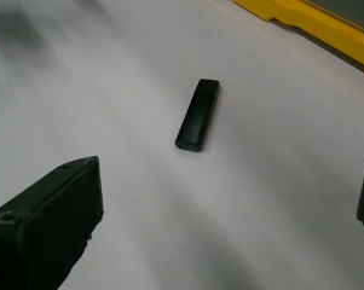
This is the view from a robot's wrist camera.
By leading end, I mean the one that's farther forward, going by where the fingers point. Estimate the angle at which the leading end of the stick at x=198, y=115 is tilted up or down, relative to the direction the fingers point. up by 40 deg
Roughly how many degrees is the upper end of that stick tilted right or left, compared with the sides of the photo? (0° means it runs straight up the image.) right by 21 deg
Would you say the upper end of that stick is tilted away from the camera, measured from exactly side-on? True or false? true
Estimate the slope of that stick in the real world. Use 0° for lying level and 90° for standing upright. 1 deg
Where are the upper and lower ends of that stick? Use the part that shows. x=212, y=79 and x=185, y=150
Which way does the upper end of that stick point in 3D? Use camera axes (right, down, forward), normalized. [0.32, -0.81, 0.49]
